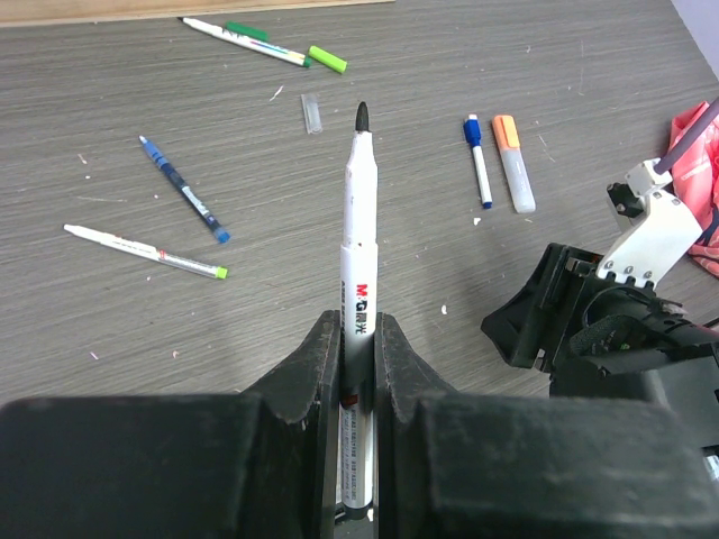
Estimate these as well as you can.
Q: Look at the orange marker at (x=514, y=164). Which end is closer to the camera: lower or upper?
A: Lower
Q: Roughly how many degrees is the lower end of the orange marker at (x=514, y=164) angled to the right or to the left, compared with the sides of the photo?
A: 14 degrees right
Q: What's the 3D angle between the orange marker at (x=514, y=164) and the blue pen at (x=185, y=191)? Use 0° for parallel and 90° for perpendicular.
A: 34 degrees
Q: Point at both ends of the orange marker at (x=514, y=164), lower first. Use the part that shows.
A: (x=525, y=213) and (x=501, y=114)
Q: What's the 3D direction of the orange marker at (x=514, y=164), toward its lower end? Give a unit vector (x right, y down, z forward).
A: (0.13, 0.96, -0.24)
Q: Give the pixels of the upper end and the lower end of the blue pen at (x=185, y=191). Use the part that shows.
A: (x=140, y=136) and (x=227, y=241)
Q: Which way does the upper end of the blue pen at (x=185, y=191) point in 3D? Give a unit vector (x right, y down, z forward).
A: (-0.65, -0.76, 0.07)
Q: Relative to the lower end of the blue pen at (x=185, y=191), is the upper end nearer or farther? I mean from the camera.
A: Farther
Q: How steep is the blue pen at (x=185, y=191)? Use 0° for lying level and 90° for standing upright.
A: 1 degree
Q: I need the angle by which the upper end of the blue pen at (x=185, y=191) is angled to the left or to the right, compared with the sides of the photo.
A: 40 degrees left
